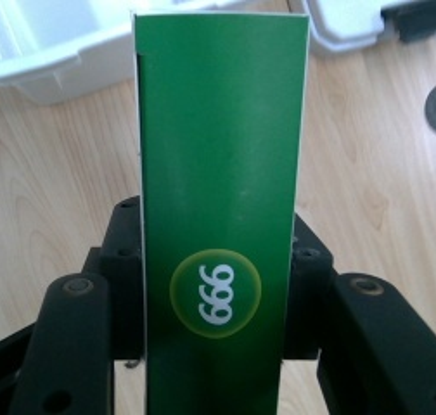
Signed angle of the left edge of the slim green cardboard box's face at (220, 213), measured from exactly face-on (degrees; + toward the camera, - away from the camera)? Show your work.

Normal (right, down, forward): [0.13, 0.25, -0.96]
Result: 8

